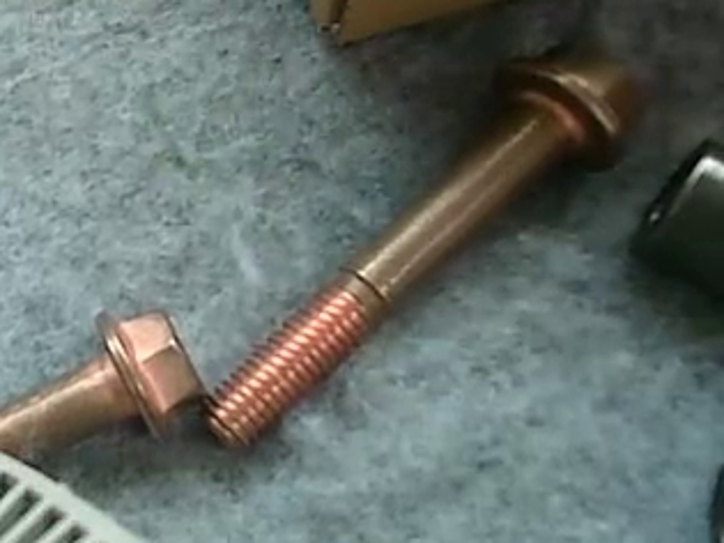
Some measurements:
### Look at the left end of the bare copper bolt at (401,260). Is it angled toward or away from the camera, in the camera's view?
Toward the camera

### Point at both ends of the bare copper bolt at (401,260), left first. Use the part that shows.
(216,435) and (613,59)

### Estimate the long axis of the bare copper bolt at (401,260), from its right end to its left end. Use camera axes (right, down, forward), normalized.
x=-0.68, y=0.69, z=-0.24

